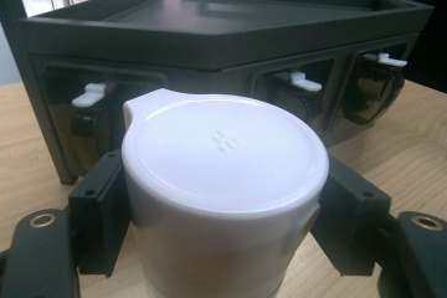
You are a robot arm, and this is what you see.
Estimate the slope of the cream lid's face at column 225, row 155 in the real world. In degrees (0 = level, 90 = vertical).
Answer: 1°
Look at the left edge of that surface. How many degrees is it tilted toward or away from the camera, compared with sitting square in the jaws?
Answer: 2° toward
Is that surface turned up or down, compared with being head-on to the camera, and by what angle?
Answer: 50° up
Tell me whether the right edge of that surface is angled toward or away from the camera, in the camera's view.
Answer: away
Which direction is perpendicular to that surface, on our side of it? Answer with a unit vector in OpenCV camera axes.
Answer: (0.10, -0.78, -0.62)
